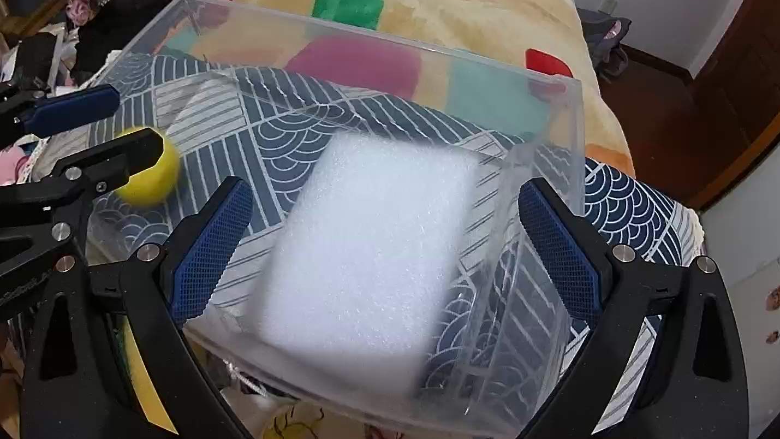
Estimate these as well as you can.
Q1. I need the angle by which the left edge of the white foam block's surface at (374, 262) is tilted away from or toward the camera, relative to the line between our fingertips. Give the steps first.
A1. Normal (right, down, forward): [0.04, -0.33, -0.94]
Line between the fingertips: [1.00, 0.00, 0.02]
Result: Toward by 1°.

